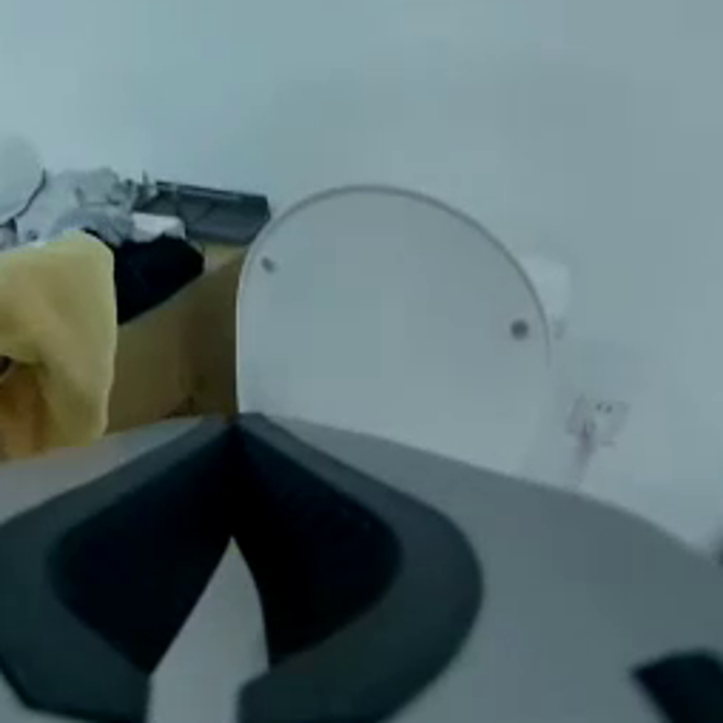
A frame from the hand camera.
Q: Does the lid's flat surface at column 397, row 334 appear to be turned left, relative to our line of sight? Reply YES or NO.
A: YES
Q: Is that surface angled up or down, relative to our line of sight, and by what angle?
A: 27 degrees down.
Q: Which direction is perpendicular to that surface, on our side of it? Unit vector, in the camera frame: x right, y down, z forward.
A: (-0.37, 0.48, -0.79)
